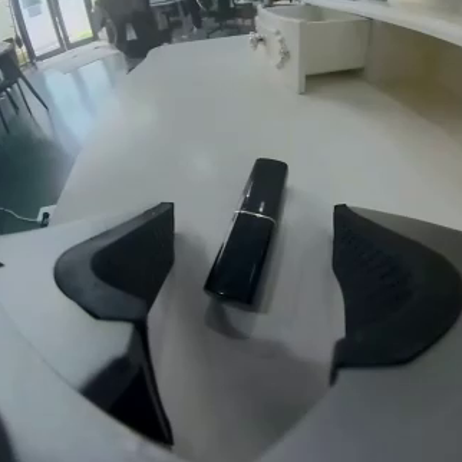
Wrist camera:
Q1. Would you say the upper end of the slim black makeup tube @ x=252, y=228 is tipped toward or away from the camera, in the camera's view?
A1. away

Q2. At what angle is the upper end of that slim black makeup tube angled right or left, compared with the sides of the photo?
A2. 18 deg right

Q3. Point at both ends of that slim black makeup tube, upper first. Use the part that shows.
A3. x=274, y=159 and x=227, y=302

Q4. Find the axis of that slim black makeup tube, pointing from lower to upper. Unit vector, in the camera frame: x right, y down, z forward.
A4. [0.35, -0.89, 0.30]

